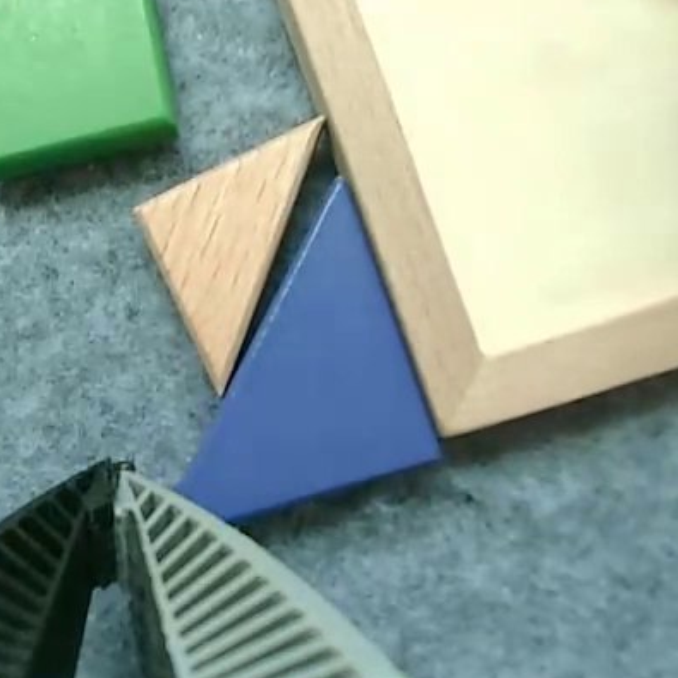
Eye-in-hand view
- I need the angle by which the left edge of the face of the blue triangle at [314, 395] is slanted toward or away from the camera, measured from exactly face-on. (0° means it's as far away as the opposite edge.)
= Toward the camera by 6°
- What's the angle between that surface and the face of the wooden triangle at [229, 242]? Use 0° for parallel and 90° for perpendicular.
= 0°
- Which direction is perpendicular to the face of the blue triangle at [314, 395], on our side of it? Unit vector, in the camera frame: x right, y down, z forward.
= x=0.14, y=-0.13, z=-0.98
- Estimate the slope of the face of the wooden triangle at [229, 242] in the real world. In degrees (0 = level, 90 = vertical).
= 1°
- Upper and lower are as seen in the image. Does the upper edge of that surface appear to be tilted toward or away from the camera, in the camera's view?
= Away from the camera
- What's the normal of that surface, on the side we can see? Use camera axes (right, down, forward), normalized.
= x=0.14, y=-0.13, z=-0.98
